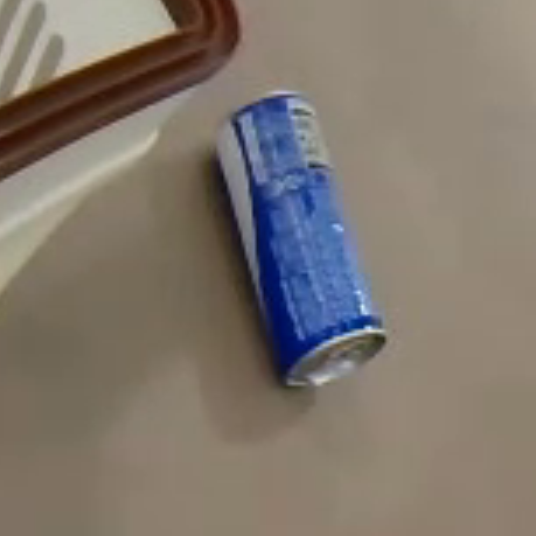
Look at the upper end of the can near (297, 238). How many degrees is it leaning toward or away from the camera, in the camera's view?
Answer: 22° away
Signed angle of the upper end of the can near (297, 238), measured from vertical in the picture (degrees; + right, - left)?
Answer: -17
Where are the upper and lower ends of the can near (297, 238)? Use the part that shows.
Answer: (258, 100) and (341, 376)
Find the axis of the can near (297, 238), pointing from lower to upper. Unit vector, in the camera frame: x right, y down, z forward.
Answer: (-0.31, -0.88, 0.36)
